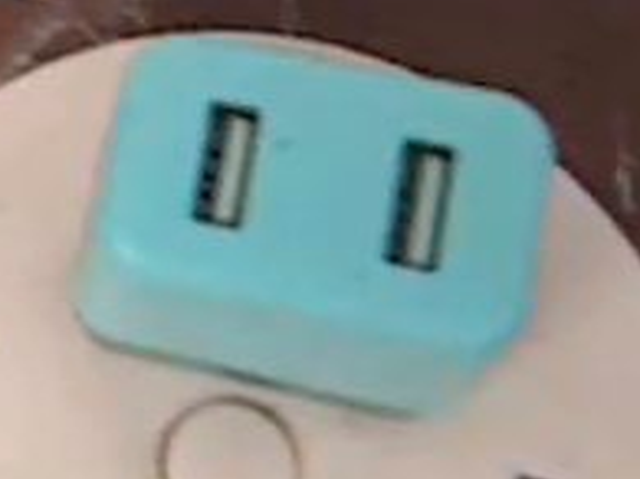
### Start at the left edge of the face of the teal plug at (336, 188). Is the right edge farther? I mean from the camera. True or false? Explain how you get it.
Normal (right, down, forward): x=0.14, y=-0.20, z=-0.97
Result: True

